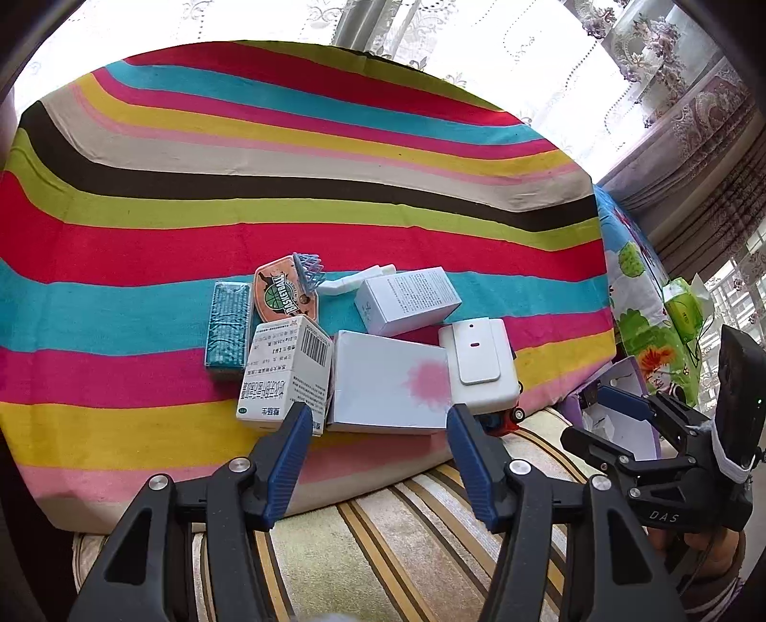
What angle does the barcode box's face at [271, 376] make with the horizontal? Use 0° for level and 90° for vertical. 42°
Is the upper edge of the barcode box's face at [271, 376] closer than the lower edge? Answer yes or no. No
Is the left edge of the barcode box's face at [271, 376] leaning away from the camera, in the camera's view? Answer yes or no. Yes
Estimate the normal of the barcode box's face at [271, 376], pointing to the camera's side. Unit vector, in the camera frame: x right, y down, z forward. [-0.36, -0.52, -0.77]
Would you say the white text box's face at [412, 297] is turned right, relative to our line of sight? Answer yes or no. Yes
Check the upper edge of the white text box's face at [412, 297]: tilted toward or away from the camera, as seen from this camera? Away
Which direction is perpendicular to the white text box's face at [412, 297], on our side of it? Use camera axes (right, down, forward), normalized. [0.34, -0.49, -0.80]
